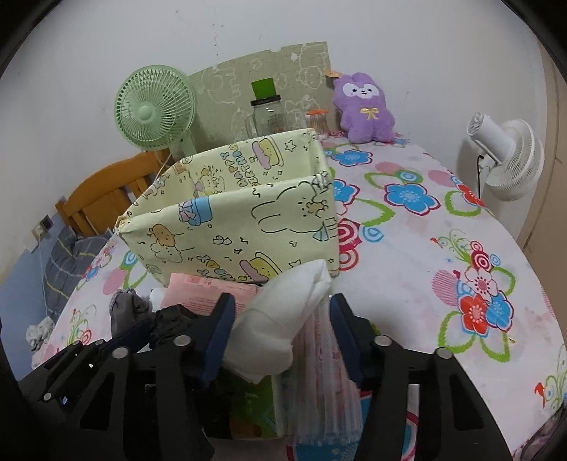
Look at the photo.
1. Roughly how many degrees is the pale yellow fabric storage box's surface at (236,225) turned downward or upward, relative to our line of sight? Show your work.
Normal (right, down, forward): [-0.01, 0.63, -0.78]
Result: Down by 38 deg
